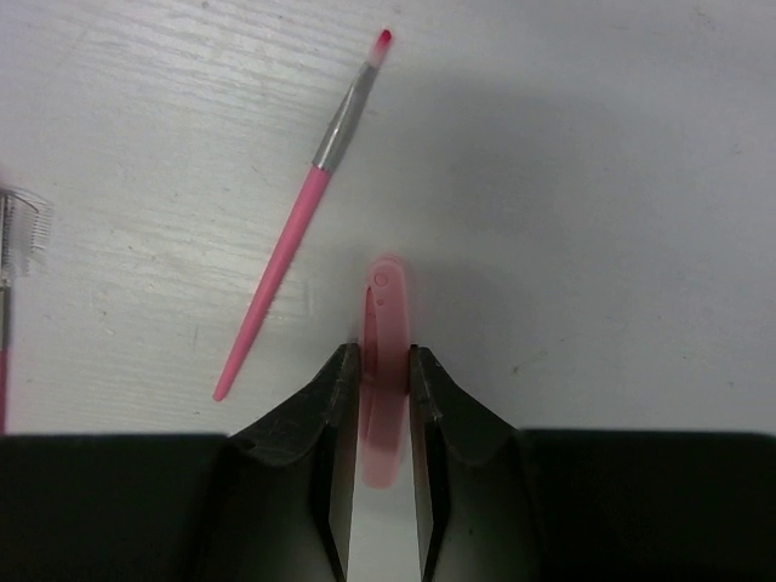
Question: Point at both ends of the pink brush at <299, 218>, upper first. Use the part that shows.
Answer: <387, 29> and <216, 400>

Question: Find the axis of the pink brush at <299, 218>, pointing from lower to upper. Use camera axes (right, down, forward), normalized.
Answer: x=0.46, y=-0.84, z=-0.28

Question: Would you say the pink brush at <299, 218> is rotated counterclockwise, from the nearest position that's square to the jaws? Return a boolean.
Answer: false

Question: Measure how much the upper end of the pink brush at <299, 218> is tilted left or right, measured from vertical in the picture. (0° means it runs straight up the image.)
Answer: 25° right

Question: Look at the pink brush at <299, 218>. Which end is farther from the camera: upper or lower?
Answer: lower

